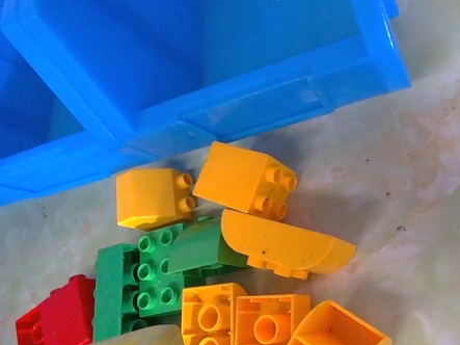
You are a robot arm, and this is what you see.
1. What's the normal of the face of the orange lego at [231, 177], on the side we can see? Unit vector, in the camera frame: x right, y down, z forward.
x=-0.57, y=-0.29, z=-0.77
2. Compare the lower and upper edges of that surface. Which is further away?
Upper.
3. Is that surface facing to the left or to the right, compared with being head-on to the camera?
Left.
